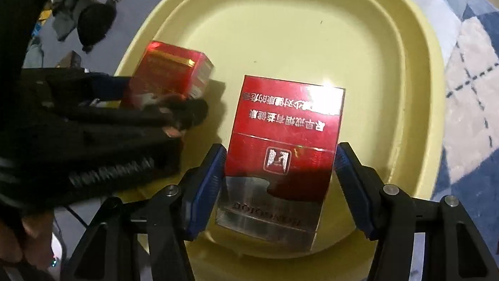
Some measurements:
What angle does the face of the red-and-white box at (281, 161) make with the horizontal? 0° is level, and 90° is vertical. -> 13°.
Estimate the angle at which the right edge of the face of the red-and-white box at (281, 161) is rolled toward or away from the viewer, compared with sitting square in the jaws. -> Toward the viewer by 7°.
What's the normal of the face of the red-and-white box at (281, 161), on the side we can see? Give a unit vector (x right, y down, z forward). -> x=-0.25, y=0.05, z=-0.97
